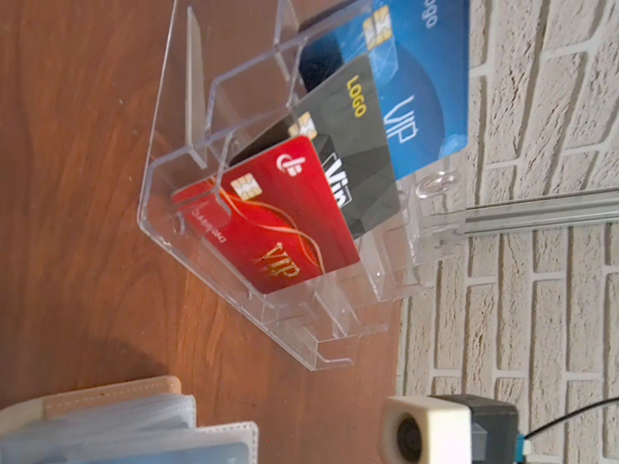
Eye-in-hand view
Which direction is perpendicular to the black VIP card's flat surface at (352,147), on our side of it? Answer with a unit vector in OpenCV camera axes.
(0.46, 0.59, -0.67)
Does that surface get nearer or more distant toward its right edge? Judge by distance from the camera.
More distant.
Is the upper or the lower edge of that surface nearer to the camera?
Upper.
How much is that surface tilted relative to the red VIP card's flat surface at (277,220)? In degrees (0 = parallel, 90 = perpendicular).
22 degrees.
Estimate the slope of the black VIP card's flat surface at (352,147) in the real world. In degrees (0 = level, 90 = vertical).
53 degrees.
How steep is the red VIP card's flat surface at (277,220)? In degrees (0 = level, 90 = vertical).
75 degrees.
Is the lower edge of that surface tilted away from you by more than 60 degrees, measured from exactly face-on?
No.
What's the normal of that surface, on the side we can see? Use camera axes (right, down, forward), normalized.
(0.14, 0.78, -0.60)
